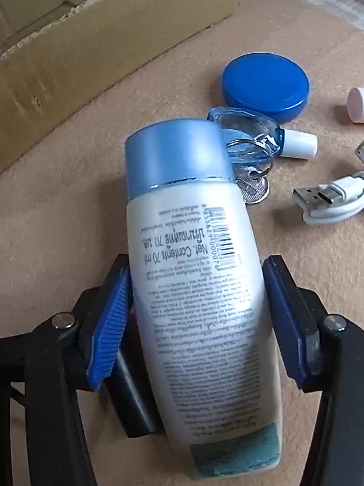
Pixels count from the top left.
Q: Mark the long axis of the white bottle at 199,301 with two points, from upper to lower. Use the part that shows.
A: 172,119 and 228,477
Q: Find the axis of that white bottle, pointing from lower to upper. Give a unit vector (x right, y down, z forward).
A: [-0.14, -0.98, 0.13]
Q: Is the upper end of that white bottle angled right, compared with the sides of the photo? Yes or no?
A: no
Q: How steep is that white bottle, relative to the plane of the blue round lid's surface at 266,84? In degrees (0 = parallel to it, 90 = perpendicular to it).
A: 9°
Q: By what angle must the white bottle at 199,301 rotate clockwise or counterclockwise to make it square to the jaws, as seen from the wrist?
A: turn it 10° clockwise
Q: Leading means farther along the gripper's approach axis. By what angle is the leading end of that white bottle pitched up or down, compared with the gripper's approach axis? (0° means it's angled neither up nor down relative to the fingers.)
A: 57° up
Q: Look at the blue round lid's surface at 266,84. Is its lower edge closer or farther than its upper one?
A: closer
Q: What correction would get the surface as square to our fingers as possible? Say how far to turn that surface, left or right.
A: turn it 5° right
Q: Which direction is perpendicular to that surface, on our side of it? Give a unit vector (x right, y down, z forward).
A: [-0.12, -0.26, -0.96]
